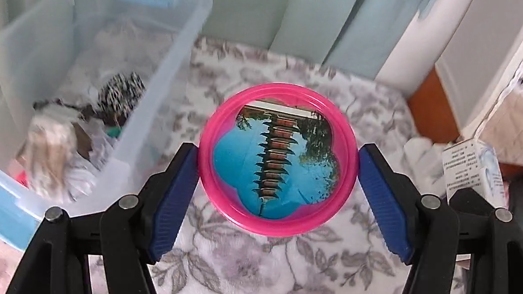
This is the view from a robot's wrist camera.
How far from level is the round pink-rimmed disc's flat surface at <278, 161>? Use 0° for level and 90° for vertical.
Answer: 26°
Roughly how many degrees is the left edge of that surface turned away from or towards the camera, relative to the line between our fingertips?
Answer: 0°
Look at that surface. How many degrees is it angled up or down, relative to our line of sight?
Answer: up by 11°
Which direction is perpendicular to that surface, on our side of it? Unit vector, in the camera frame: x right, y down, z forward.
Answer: (-0.04, -0.24, -0.97)
